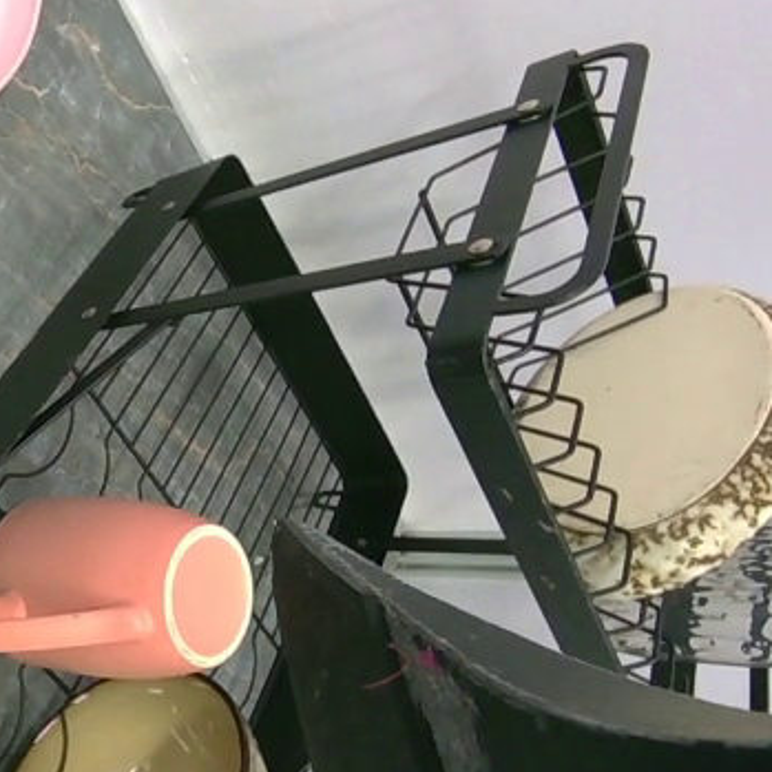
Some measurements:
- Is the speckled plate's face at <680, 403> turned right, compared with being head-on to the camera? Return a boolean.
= False
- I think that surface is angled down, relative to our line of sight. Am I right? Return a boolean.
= False
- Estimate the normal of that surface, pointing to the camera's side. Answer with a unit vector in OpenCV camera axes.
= x=-0.35, y=-0.74, z=-0.57
